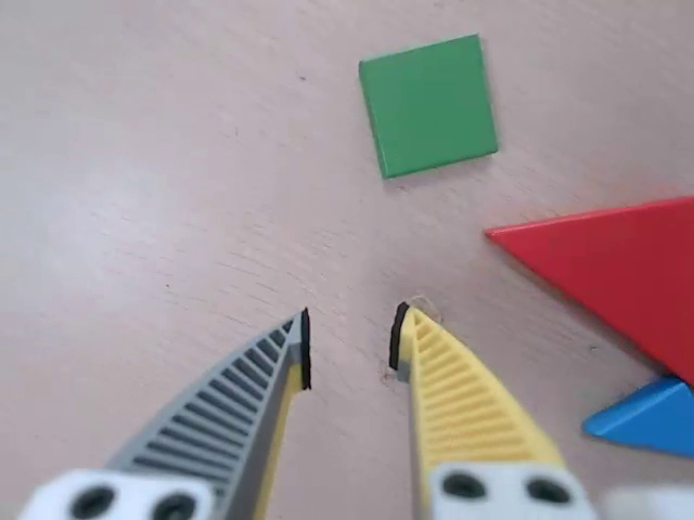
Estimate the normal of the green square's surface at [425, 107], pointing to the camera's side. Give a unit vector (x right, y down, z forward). [0.01, 0.16, -0.99]
